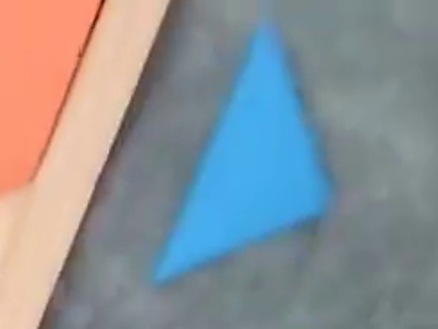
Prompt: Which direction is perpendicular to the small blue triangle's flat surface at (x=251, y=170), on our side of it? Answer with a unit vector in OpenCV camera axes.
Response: [0.23, -0.07, -0.97]

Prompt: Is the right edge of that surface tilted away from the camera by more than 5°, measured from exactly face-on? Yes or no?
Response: Yes

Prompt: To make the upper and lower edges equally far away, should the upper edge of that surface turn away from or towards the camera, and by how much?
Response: Turn it 4° towards the camera

